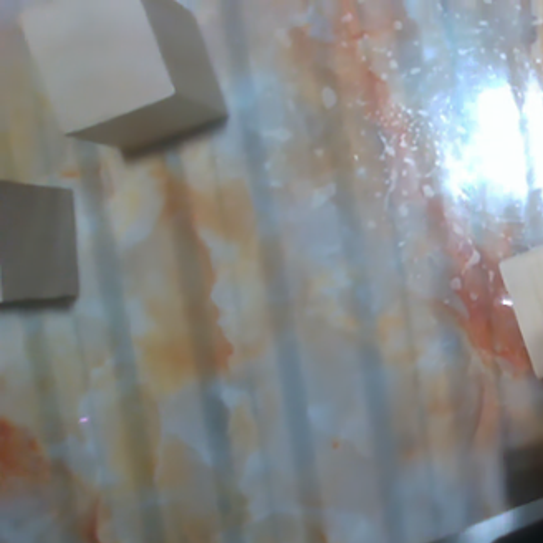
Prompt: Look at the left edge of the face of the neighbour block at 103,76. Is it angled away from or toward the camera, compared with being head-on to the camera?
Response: Away

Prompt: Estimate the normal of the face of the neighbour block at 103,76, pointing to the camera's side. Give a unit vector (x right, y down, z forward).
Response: (-0.33, 0.04, -0.94)

